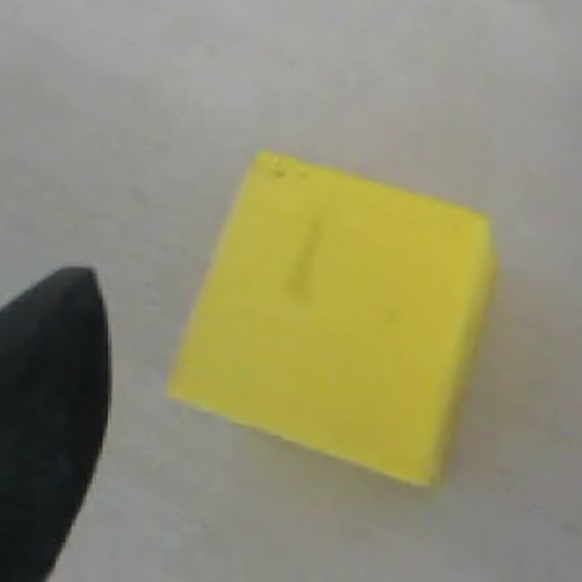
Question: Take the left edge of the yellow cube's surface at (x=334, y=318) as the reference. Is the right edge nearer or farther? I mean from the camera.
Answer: Nearer.

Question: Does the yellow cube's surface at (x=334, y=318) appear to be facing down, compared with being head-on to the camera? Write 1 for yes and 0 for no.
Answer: 0

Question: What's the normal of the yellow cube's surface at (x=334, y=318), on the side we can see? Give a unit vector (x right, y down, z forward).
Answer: [-0.24, -0.17, -0.96]

